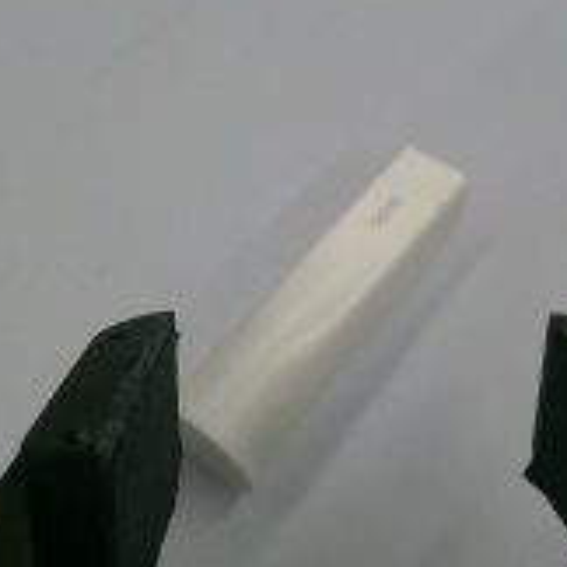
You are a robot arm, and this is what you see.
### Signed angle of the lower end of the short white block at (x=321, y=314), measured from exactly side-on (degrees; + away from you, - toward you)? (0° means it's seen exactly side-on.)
-27

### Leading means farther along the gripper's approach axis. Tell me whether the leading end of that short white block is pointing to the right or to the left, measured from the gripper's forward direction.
Right.

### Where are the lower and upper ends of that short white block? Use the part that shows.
(x=194, y=461) and (x=450, y=164)

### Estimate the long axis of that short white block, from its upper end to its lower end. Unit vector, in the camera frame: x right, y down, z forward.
x=-0.61, y=0.67, z=-0.43

